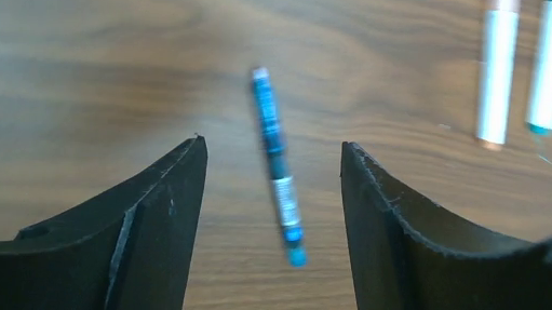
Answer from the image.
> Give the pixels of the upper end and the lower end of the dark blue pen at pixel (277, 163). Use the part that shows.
(258, 67) and (298, 267)
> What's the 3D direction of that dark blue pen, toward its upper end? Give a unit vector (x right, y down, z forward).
x=-0.18, y=-0.89, z=-0.42
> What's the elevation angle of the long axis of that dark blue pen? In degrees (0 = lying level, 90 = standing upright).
1 deg
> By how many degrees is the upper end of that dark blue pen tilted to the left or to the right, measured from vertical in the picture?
11 deg left
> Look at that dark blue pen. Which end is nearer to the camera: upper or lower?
Upper
